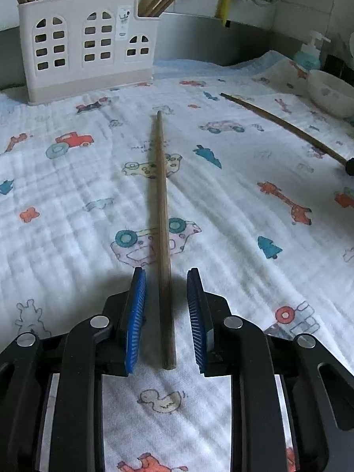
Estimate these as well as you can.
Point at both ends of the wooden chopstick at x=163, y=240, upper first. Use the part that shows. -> x=159, y=110 and x=168, y=369
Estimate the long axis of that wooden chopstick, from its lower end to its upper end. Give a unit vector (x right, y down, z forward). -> x=-0.06, y=-0.82, z=0.57
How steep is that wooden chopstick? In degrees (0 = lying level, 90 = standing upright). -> 1°
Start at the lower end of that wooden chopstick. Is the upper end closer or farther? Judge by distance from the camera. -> farther
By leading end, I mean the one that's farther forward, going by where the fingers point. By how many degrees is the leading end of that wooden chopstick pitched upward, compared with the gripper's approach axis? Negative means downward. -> 35
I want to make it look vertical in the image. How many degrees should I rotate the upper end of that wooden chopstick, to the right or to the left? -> turn it 2° right
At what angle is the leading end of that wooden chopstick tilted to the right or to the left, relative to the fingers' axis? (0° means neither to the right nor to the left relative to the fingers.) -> 2° left
